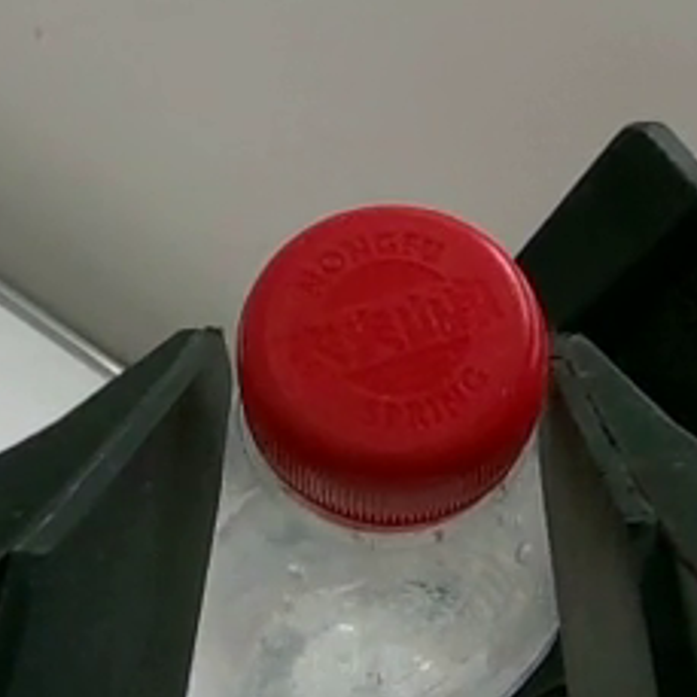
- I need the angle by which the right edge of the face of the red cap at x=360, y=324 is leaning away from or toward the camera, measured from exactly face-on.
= 0 degrees
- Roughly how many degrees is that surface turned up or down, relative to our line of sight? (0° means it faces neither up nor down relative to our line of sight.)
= up by 21 degrees
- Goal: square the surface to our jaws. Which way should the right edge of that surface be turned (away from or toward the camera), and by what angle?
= turn it toward the camera by 3 degrees
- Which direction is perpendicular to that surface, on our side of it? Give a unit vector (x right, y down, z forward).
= (-0.01, -0.35, -0.94)
